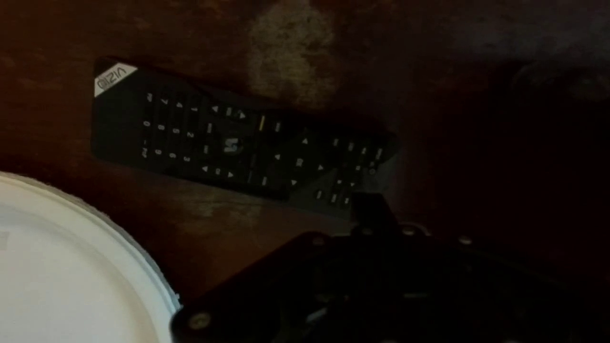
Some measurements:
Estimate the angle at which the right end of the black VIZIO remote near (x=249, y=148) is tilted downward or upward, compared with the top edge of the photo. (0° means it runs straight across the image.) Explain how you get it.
Ends: right (x=388, y=187); left (x=86, y=102)
Result: Downward by 16°
